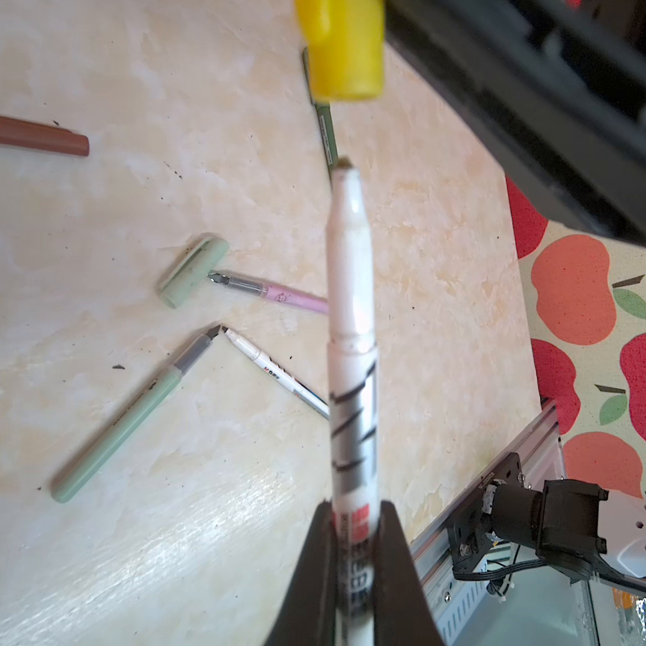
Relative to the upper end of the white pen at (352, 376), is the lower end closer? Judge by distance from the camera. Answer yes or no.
no
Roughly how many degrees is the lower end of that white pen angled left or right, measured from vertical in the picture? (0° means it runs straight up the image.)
2 deg right
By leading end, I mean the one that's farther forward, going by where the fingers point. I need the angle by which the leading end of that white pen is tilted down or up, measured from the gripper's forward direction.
72 deg up
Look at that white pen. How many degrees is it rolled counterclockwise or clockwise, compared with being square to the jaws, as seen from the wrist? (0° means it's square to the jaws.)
2 deg counterclockwise
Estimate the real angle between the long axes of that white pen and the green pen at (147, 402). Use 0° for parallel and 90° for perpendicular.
56 deg
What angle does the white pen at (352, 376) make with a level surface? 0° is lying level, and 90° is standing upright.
12 deg
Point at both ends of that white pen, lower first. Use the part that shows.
(360, 644) and (345, 157)
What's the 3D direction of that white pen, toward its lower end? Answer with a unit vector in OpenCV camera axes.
(0.05, 0.98, 0.19)
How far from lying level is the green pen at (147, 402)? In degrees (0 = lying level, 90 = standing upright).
3 deg
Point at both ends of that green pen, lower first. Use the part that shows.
(55, 499) and (219, 325)
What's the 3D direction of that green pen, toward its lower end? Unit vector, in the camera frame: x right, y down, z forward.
(-0.55, 0.69, -0.47)
